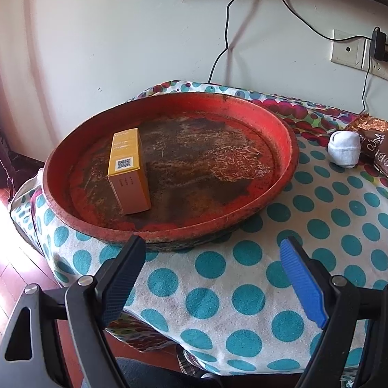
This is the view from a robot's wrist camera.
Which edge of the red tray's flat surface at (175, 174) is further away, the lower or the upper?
Upper
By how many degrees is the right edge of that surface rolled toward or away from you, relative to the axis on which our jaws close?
Toward by 1°
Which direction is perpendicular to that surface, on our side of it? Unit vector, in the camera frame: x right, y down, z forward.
[-0.06, -0.71, -0.70]
